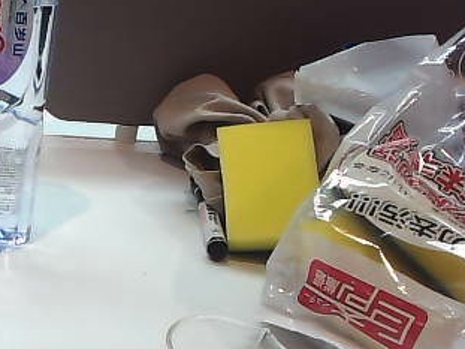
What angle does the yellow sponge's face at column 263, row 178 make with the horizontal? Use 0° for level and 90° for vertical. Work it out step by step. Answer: Normal (right, down, forward): [-0.02, -0.43, -0.90]
Up: [0.21, -0.91, -0.35]
Result: 45°
